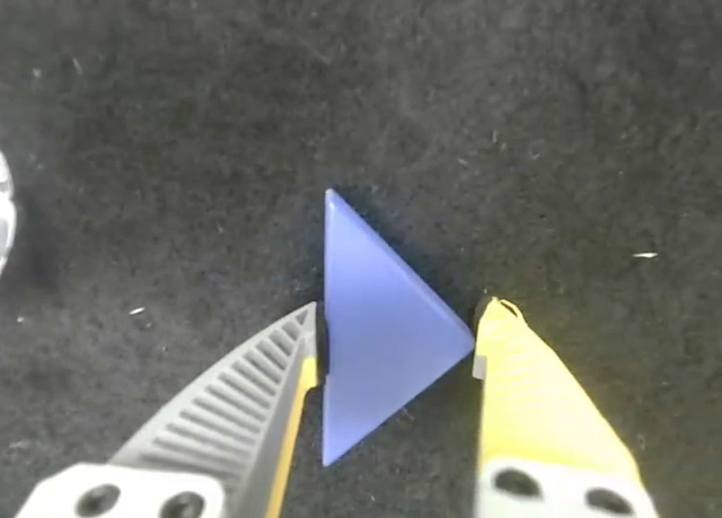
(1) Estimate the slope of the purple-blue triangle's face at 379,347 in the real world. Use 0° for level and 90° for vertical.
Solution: 3°
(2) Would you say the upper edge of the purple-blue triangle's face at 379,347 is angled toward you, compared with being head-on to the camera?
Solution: yep
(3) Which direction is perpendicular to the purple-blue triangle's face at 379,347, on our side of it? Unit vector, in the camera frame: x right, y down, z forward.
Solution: [-0.02, 0.38, -0.92]
